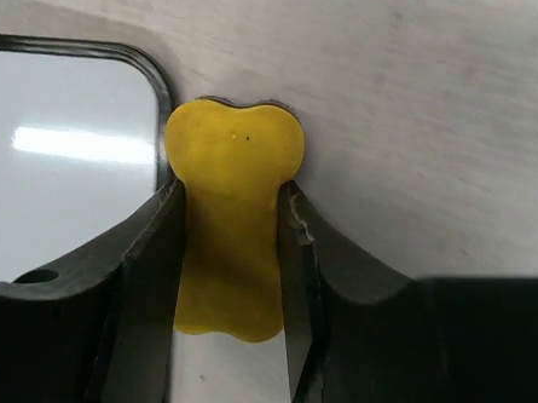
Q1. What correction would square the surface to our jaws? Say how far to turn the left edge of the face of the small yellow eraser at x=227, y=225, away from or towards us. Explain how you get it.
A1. Normal (right, down, forward): (-0.01, 0.29, -0.96)
Line between the fingertips: (1.00, 0.01, 0.03)
Result: Turn it 2 degrees towards us

